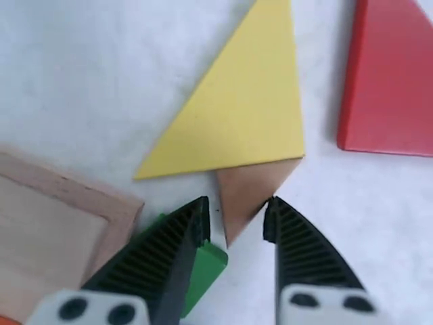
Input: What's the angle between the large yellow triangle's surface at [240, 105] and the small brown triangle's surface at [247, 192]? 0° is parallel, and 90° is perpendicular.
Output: 2°
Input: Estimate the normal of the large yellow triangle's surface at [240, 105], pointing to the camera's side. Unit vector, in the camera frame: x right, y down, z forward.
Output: x=-0.08, y=0.22, z=-0.97
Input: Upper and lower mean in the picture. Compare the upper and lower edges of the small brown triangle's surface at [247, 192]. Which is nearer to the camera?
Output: upper
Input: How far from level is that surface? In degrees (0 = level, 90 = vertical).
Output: 1°
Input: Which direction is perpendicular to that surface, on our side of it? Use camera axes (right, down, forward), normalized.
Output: x=-0.05, y=0.23, z=-0.97
